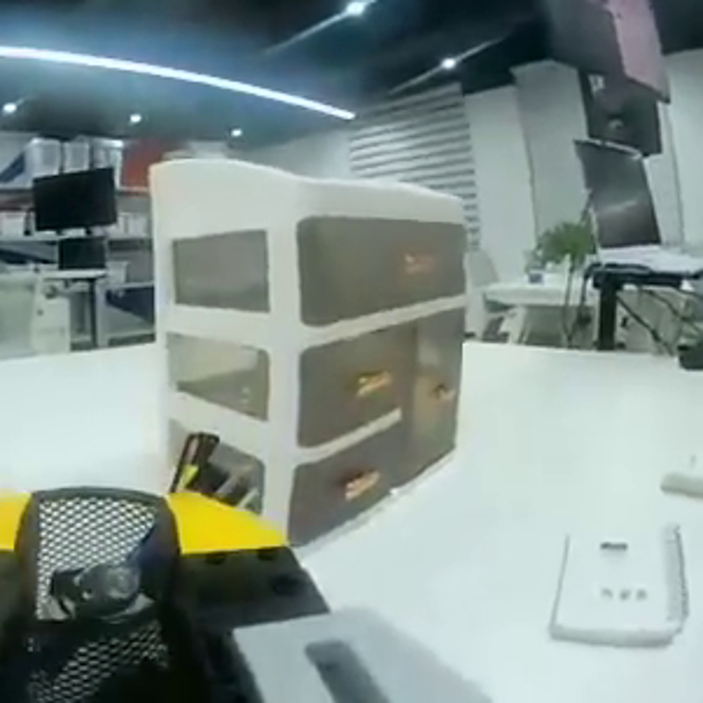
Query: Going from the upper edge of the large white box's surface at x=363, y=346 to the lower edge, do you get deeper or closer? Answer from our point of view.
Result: deeper
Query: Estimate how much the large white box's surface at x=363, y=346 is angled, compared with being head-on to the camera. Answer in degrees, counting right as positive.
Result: 54
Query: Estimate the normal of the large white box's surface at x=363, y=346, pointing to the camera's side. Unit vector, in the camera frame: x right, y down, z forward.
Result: [0.79, 0.12, -0.60]
